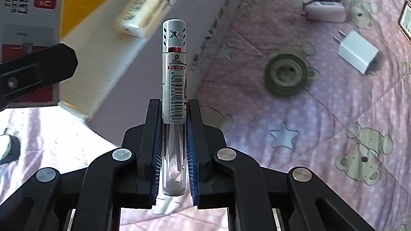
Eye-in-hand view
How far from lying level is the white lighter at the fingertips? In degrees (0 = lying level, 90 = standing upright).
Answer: 28 degrees
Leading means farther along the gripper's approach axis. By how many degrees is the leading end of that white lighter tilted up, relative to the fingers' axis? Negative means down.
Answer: 64
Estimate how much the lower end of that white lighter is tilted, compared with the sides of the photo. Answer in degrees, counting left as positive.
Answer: 0
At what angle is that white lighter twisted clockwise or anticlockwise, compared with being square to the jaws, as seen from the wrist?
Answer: 1 degree anticlockwise
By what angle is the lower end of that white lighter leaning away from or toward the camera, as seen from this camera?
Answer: 4 degrees away
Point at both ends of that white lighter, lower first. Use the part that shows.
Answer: (174, 195) and (173, 19)
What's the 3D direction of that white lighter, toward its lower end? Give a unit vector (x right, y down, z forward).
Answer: [0.01, 1.00, 0.10]
